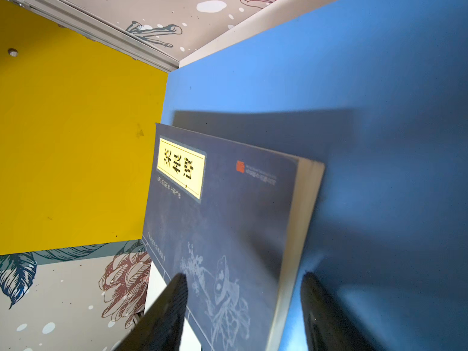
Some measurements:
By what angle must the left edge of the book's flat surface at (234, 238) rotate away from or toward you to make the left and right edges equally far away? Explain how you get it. Normal (right, down, forward): (-0.78, -0.04, -0.63)
Result: turn it toward me by 52 degrees
